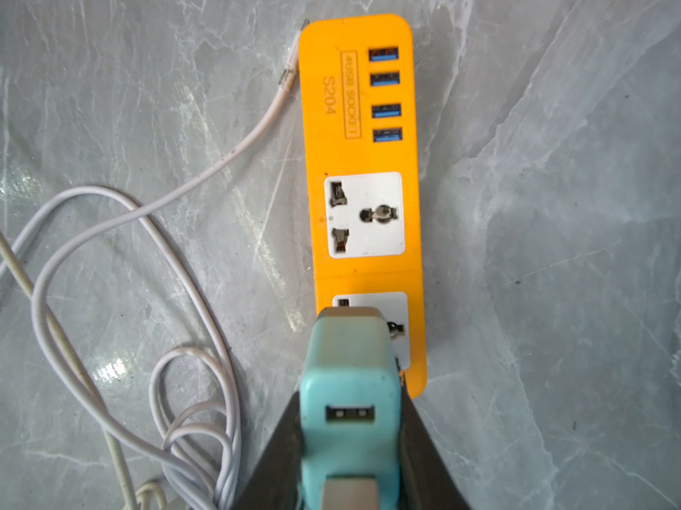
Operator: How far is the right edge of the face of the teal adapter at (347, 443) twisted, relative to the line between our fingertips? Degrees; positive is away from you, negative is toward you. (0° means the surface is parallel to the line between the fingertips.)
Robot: 0
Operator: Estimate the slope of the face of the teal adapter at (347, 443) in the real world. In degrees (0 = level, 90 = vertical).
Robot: 4 degrees
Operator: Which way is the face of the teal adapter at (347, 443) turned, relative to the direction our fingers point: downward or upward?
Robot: Upward
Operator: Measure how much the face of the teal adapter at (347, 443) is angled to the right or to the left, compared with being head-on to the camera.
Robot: 1 degree to the left
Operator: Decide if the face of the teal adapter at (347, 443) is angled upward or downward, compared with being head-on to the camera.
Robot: Downward
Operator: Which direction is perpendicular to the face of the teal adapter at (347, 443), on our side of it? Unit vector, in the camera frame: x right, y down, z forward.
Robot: [-0.04, 0.09, -1.00]
